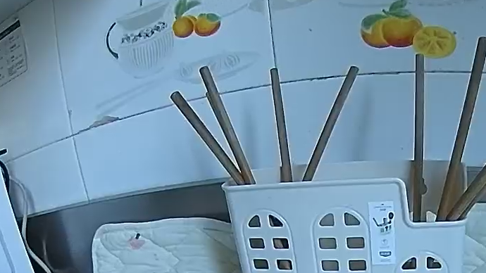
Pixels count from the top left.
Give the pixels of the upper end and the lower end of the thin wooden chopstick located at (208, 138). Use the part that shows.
(173, 92) and (243, 185)
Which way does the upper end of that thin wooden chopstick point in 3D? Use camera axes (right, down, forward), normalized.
(-0.55, -0.79, -0.27)
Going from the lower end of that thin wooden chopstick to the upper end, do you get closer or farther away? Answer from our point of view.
Closer
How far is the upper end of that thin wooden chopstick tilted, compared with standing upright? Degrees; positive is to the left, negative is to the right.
25
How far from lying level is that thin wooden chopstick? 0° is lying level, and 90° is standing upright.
64 deg
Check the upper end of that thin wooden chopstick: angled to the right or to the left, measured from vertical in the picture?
To the left
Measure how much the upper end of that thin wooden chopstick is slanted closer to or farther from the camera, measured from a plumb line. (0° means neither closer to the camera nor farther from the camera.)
9 deg closer to the camera
